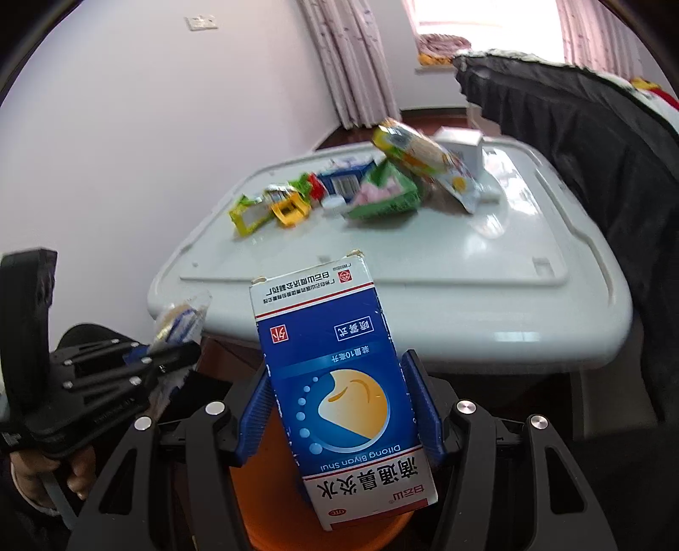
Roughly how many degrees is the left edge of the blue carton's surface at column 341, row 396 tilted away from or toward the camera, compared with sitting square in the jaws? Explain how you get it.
Normal (right, down, forward): x=-0.03, y=-0.39, z=-0.92
Line between the fingertips: x=1.00, y=0.00, z=-0.01
Result: Away by 1 degree.
